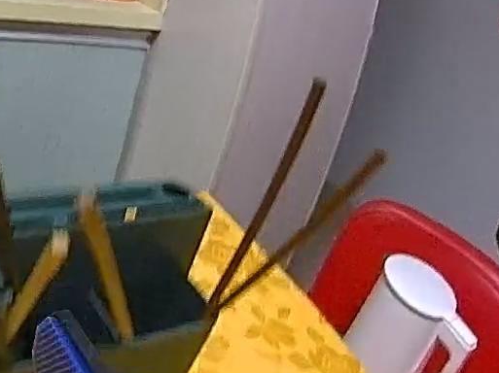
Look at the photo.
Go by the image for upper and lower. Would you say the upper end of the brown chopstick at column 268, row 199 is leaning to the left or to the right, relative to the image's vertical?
Right.
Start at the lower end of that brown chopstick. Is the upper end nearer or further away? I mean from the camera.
Nearer.
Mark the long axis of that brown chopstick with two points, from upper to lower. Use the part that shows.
column 322, row 79 and column 204, row 314
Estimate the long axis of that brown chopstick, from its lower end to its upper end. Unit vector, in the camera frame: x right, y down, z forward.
[0.43, -0.83, -0.36]
